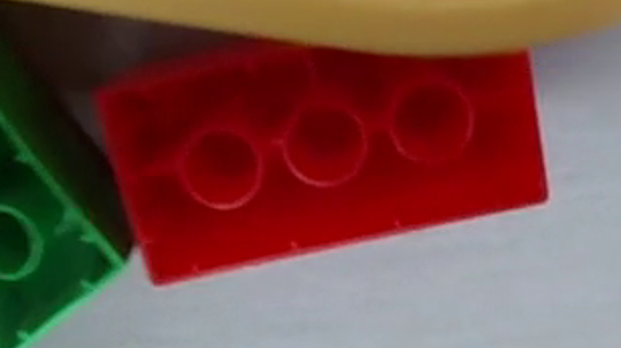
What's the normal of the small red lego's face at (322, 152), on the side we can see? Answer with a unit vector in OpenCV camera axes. [-0.02, 0.26, -0.97]
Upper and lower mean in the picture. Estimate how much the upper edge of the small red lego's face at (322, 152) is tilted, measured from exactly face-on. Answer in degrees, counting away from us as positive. -14
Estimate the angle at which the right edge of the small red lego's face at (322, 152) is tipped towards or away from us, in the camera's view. 0°
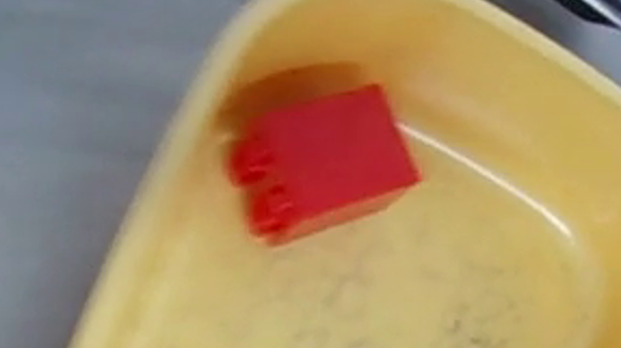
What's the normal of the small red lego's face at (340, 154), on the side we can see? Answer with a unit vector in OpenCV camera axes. [0.31, -0.26, -0.92]
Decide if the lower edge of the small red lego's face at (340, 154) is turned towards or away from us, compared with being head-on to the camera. Towards us
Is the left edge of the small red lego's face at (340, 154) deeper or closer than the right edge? Closer
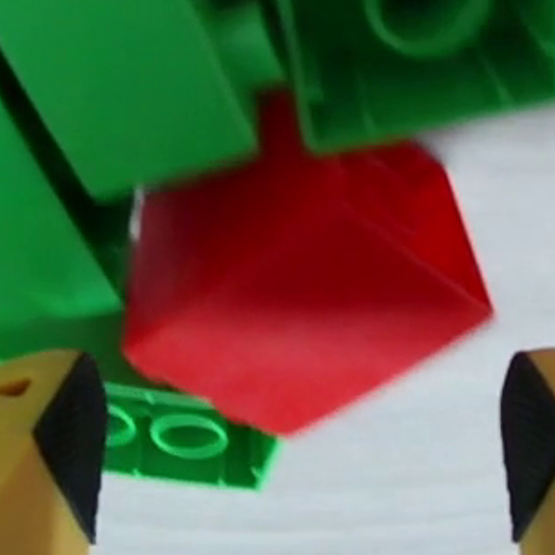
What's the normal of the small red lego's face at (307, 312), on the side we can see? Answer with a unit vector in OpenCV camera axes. [0.05, 0.71, -0.71]
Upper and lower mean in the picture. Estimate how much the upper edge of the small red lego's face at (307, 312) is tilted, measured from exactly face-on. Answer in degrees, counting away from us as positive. -48
